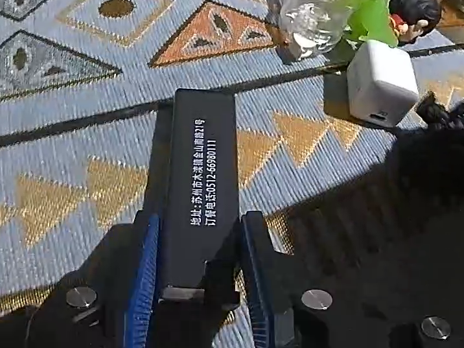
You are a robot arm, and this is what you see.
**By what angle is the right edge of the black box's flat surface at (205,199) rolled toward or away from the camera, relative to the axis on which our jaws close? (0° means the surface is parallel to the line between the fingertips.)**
Away from the camera by 5°

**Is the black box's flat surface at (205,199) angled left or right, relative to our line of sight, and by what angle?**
Right by 8°

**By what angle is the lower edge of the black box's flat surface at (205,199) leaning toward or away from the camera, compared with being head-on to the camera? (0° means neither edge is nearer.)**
Toward the camera by 26°

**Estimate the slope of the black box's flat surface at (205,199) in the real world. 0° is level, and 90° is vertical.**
4°

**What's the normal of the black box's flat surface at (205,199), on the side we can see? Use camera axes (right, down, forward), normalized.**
(0.17, -0.49, -0.85)

